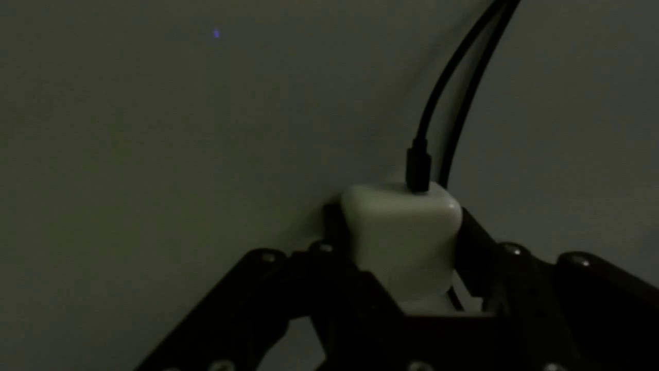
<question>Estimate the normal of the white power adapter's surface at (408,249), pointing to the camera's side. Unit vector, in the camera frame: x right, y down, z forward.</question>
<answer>[0.12, 0.29, -0.95]</answer>
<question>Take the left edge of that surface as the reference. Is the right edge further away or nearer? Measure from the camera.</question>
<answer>Further away</answer>
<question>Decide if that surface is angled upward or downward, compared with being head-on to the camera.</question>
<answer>Downward</answer>
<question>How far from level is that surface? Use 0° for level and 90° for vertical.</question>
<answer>4 degrees</answer>
